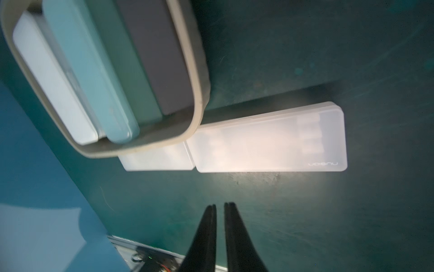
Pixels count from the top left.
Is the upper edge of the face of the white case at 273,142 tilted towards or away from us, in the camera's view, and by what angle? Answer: towards by 26°
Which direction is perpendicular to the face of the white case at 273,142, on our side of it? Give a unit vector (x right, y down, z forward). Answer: [-0.39, 0.40, -0.83]
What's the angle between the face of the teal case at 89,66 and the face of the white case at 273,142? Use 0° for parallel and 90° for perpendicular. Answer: 2°
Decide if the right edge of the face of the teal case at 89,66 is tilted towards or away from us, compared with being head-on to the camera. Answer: towards
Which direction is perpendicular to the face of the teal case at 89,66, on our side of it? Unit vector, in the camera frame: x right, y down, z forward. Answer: [-0.36, 0.41, -0.84]
